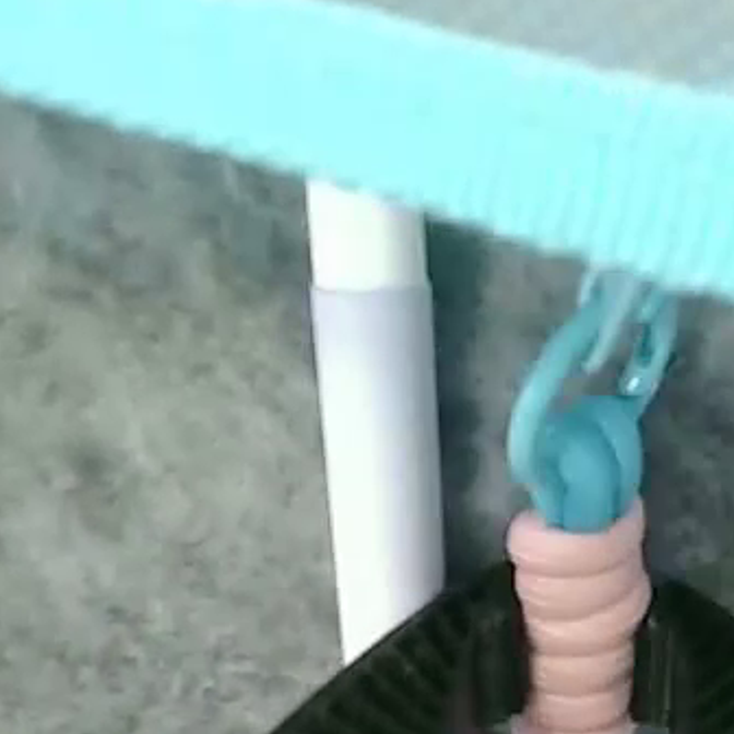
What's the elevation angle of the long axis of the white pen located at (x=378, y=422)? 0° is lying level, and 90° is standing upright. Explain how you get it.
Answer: Ends: upper (x=362, y=185); lower (x=393, y=655)
Axis, lower to upper (right, down, forward): (-0.05, -0.96, -0.28)
Up: (-0.23, 0.26, -0.94)
Result: 1 degree
